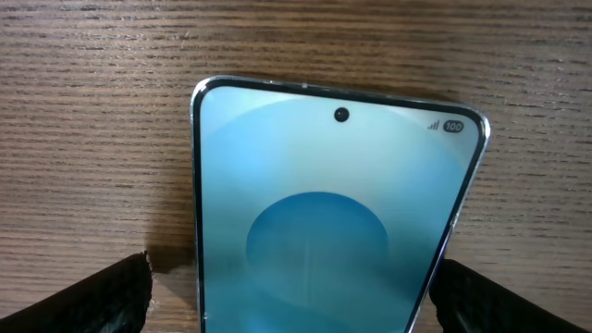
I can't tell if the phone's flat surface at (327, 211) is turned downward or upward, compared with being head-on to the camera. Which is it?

Downward.

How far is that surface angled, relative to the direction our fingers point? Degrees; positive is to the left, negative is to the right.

0

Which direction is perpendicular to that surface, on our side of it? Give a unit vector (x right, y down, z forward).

x=-0.01, y=0.40, z=-0.92

